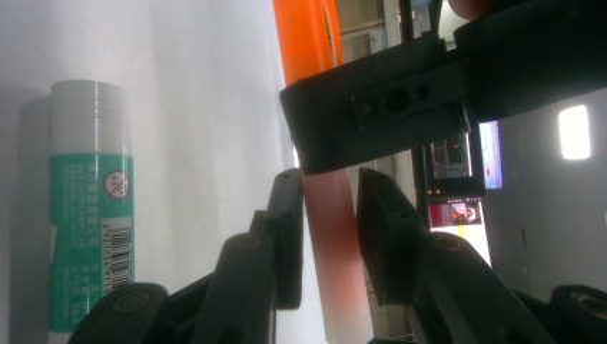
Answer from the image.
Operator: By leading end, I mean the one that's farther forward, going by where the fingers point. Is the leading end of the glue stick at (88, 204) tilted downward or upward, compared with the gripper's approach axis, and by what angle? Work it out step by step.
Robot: Ends: upper (92, 80); lower (84, 337)
Axis, lower to upper (right, down, forward): x=-0.04, y=-0.99, z=0.10
Fingers: x=-0.01, y=-0.29, z=0.96
Result: 67° up
